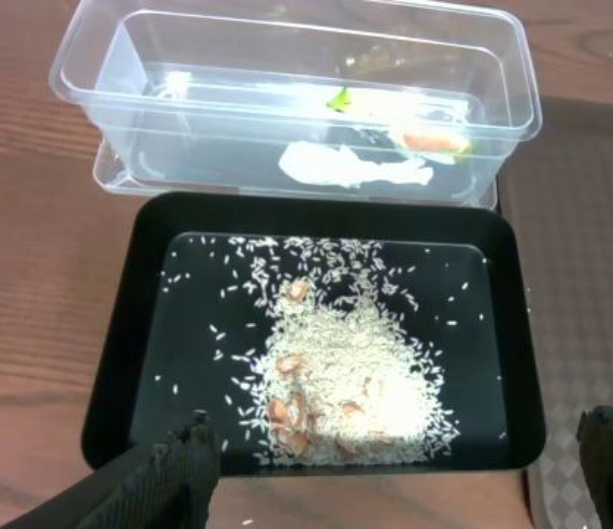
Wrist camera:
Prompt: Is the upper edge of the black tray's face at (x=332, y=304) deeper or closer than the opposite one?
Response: deeper

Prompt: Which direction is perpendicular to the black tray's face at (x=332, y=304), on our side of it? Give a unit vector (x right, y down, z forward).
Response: (-0.01, -0.46, -0.89)

